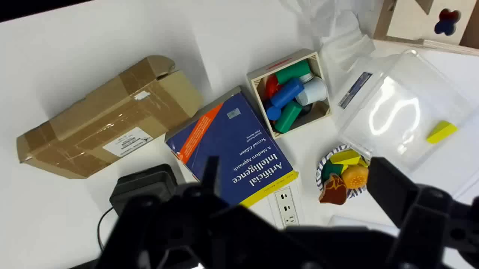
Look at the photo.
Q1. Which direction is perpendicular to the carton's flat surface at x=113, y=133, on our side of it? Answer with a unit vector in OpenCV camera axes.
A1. (0.37, 0.73, -0.58)

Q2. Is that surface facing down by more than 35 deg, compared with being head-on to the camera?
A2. yep

